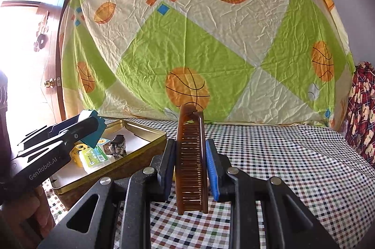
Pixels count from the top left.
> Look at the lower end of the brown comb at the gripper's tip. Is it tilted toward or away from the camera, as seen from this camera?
toward
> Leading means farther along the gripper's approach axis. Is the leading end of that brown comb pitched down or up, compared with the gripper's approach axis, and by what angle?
up by 38 degrees
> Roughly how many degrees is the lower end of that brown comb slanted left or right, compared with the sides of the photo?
0 degrees
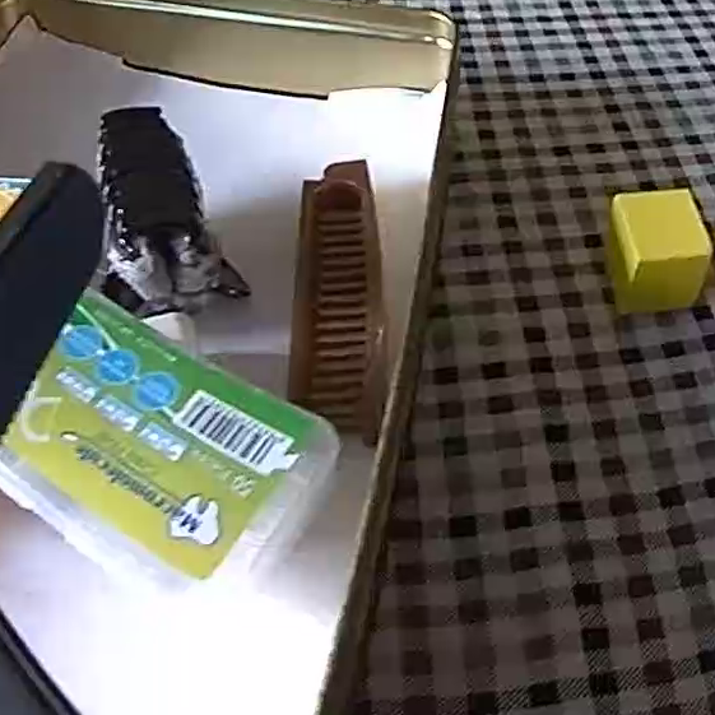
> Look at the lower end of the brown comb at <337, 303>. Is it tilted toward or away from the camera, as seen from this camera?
toward
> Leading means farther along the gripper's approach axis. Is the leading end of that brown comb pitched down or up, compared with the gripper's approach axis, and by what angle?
up by 12 degrees
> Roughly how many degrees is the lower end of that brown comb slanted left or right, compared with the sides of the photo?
right by 1 degree
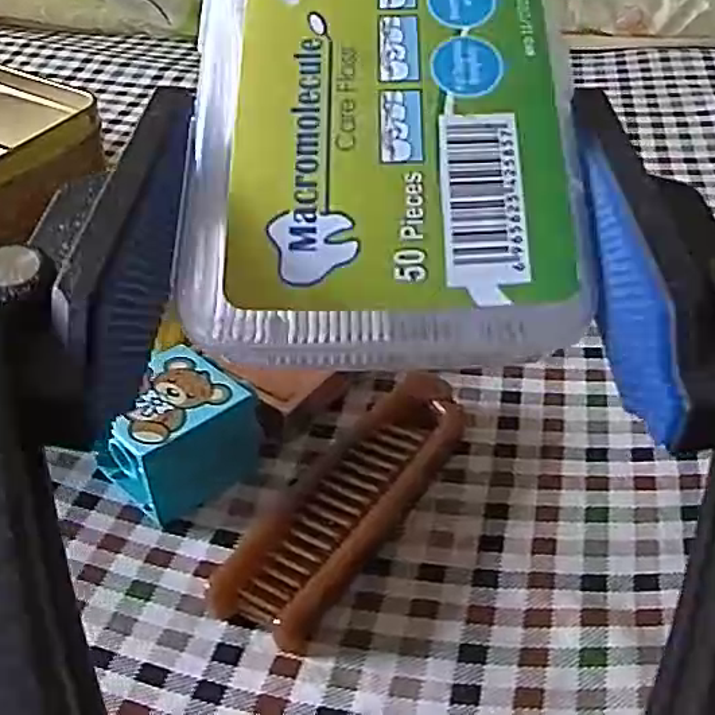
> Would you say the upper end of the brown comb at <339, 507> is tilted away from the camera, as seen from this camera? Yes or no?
yes
